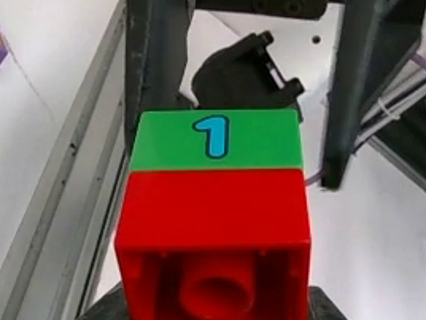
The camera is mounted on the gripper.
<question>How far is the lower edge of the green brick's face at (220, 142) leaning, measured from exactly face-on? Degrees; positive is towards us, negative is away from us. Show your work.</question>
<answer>Normal (right, down, forward): x=-0.06, y=-0.76, z=-0.65
Result: 51</answer>
